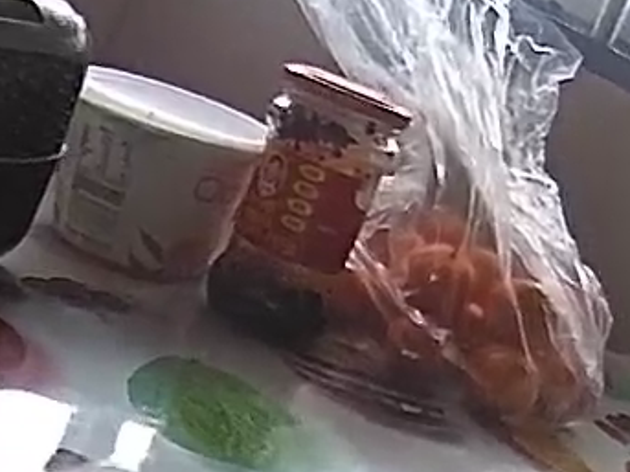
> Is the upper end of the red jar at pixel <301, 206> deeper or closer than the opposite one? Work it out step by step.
Ends: upper <345, 77>; lower <256, 336>
Axis, lower to upper (right, down, forward): x=0.34, y=-0.91, z=-0.24
Result: Closer
